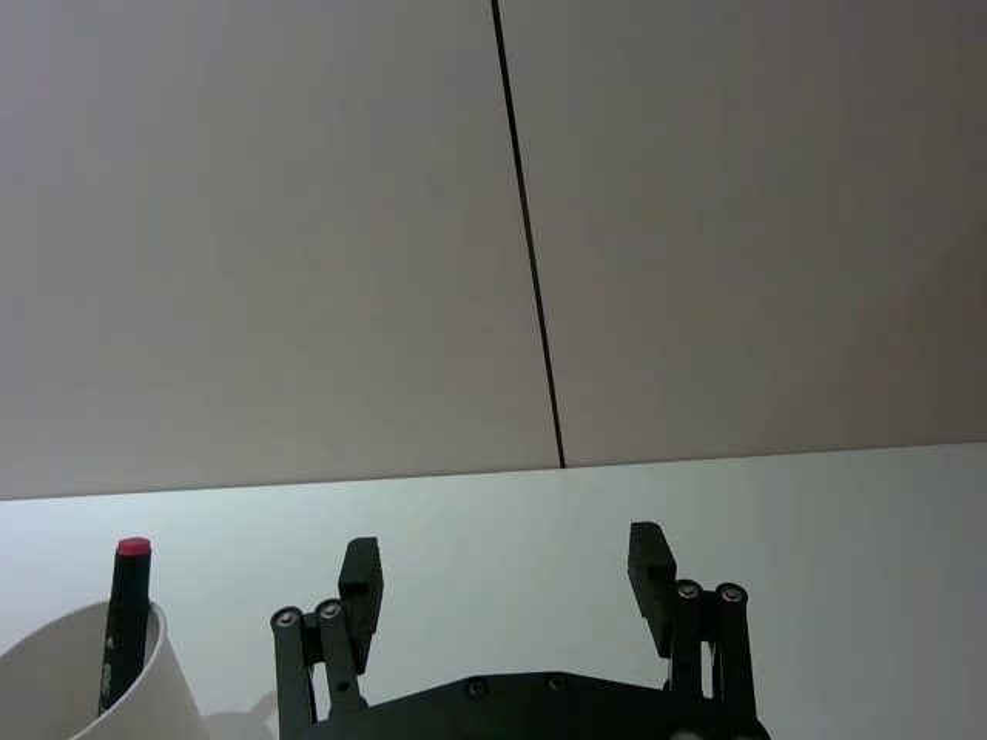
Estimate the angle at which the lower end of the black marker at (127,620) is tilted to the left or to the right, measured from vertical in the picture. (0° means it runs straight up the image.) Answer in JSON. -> {"direction": "left", "degrees": 7}
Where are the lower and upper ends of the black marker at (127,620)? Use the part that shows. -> (115,710) and (136,538)
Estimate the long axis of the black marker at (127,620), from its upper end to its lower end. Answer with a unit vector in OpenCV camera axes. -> (-0.15, 0.99, 0.05)
